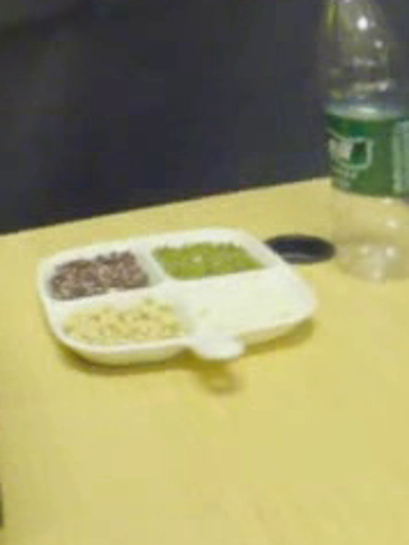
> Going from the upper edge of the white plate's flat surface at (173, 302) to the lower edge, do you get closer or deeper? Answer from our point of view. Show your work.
Normal (right, down, forward): [-0.04, -0.90, -0.43]
Result: closer
